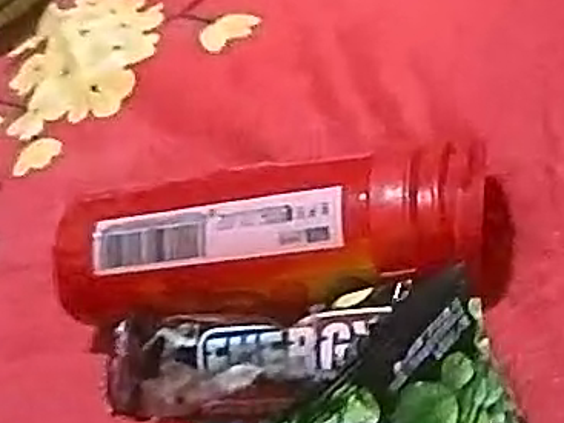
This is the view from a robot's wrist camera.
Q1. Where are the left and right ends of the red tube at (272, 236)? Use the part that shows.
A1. (54, 267) and (491, 205)

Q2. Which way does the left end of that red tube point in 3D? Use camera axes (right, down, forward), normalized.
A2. x=-0.93, y=0.14, z=0.34

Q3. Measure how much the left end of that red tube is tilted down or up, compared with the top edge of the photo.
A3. Down by 8 deg

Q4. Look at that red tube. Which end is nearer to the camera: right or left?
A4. The right end

